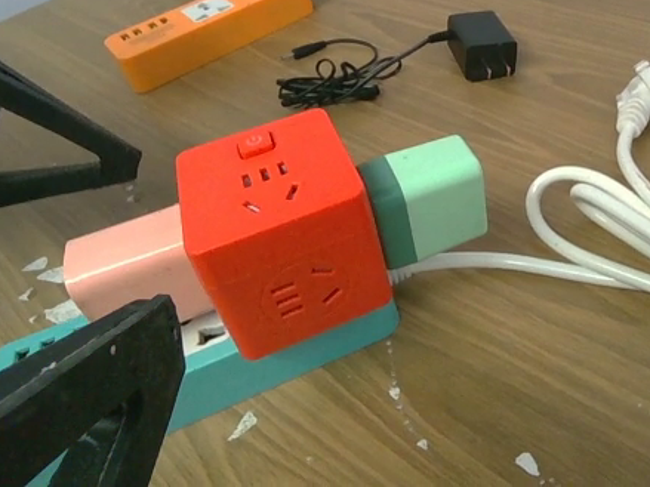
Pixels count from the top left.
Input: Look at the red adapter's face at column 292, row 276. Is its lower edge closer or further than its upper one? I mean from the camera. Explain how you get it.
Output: Normal (right, down, forward): (0.28, 0.61, -0.74)
Result: Further
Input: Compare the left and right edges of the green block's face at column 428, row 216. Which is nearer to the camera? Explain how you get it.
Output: Normal (right, down, forward): (0.19, 0.63, -0.75)
Result: The left edge
